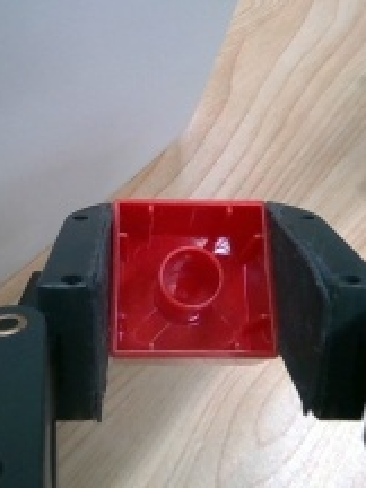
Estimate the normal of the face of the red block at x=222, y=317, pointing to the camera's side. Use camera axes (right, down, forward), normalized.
[0.11, -0.39, -0.91]
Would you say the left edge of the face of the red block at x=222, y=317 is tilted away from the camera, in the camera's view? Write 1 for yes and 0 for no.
0
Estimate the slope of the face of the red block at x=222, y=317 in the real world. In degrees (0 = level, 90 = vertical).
7°
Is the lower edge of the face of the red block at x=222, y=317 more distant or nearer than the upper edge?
nearer
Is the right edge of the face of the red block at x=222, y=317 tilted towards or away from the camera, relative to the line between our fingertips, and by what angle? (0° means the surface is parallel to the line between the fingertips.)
2° away
